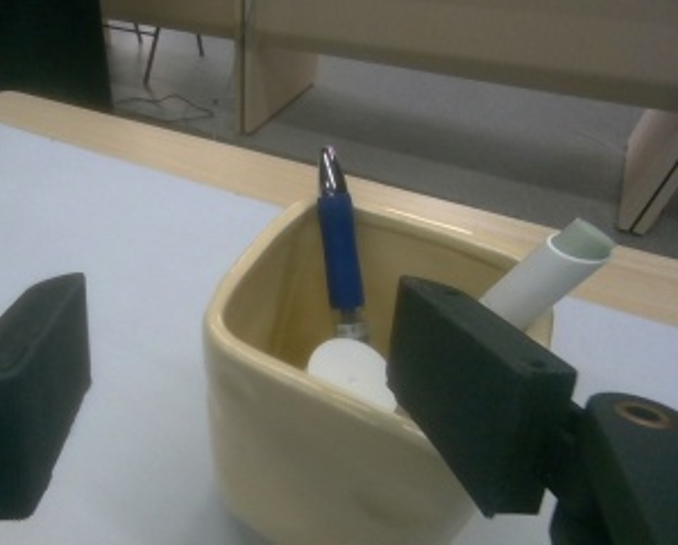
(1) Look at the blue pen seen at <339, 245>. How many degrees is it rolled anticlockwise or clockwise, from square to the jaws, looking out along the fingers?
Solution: 10 deg anticlockwise
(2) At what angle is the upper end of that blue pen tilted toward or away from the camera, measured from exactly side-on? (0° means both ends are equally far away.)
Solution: 6 deg toward the camera
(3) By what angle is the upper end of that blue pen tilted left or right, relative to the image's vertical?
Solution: 7 deg left
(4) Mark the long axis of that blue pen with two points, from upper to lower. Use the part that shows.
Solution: <327, 147> and <352, 343>
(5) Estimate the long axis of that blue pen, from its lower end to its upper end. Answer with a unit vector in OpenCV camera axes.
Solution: x=-0.12, y=-0.98, z=-0.16
